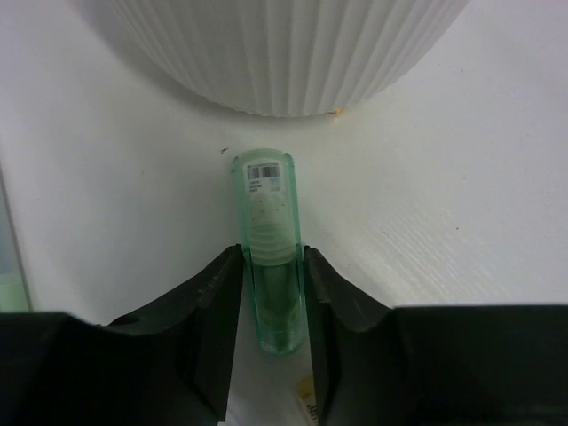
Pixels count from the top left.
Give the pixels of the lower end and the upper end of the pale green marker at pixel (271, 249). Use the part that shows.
(285, 354) and (259, 149)
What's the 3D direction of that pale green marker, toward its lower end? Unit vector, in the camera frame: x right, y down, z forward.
[0.12, 0.99, 0.05]
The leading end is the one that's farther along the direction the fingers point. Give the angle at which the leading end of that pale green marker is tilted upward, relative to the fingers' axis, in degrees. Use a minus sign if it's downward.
43
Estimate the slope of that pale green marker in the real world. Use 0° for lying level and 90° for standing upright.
11°
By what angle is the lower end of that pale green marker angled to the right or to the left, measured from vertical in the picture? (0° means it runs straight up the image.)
7° to the right
